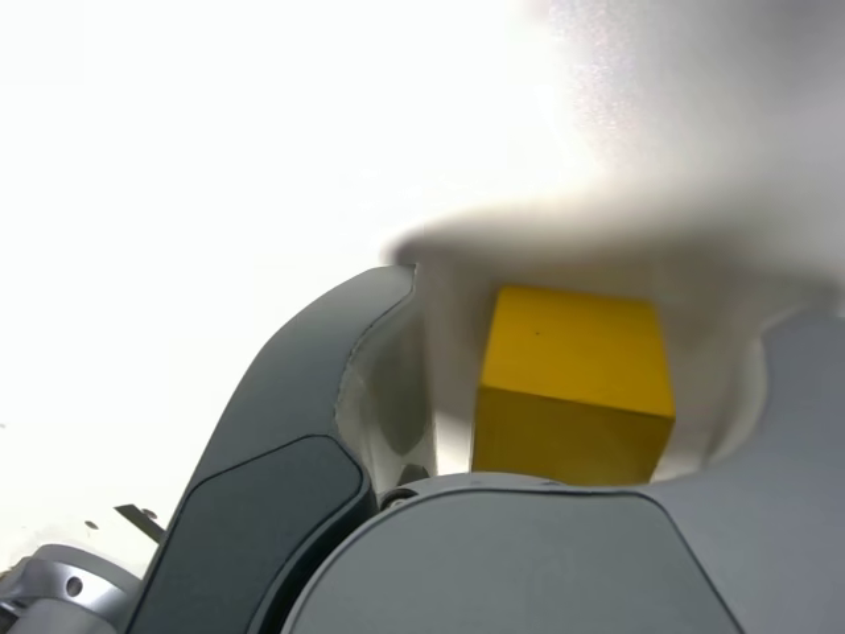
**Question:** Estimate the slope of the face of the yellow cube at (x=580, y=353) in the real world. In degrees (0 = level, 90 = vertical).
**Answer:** 86°

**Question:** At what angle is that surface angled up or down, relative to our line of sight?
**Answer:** up by 47°

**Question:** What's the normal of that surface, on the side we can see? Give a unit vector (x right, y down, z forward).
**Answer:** [-0.03, -0.76, -0.64]

